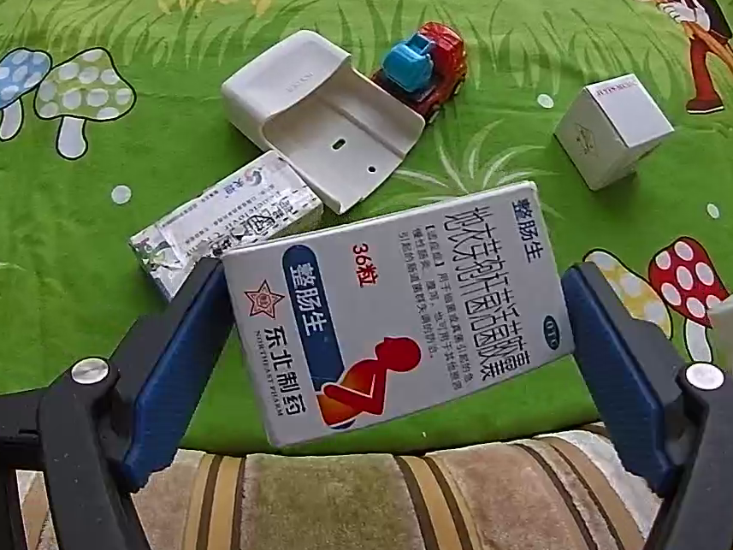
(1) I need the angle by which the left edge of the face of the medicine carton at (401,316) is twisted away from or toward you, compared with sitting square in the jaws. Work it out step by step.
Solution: Normal (right, down, forward): (0.16, -0.03, -0.99)
Line between the fingertips: (1.00, 0.01, -0.04)
Result: toward me by 11°
